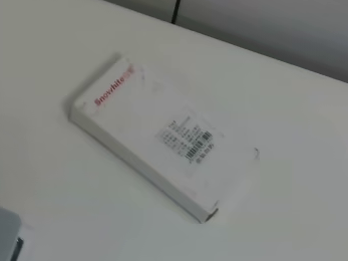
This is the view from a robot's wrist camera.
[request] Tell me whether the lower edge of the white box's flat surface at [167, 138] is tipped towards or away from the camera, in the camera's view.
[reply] Towards the camera
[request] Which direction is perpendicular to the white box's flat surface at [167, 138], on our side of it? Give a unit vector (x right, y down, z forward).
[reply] x=0.16, y=-0.42, z=-0.89
